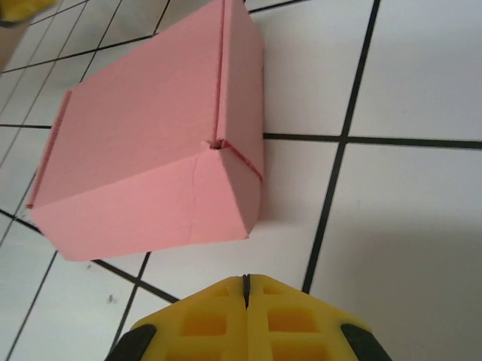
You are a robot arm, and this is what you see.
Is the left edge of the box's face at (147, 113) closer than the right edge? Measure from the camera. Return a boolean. false
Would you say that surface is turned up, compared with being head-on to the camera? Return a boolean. true
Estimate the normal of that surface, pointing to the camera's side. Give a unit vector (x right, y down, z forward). (-0.51, -0.39, -0.76)
